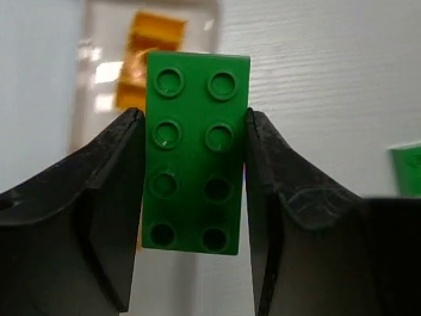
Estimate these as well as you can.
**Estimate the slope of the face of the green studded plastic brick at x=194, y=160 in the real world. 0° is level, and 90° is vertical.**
12 deg

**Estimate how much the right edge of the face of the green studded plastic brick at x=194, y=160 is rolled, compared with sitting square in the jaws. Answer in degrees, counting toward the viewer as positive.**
-2

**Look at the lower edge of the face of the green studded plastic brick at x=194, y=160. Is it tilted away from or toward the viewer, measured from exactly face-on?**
away

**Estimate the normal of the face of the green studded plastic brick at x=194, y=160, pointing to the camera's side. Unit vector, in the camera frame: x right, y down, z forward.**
x=0.02, y=0.24, z=-0.97

